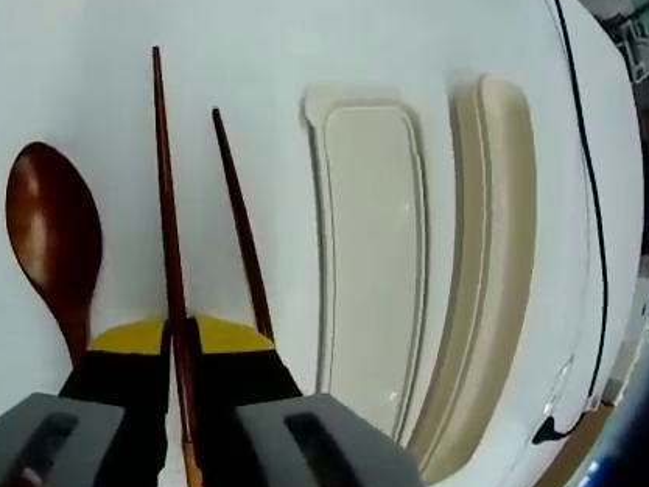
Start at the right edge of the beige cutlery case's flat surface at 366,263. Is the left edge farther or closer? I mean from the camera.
closer
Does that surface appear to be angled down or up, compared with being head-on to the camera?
down
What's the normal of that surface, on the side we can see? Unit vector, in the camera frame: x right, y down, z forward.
x=0.38, y=0.10, z=-0.92
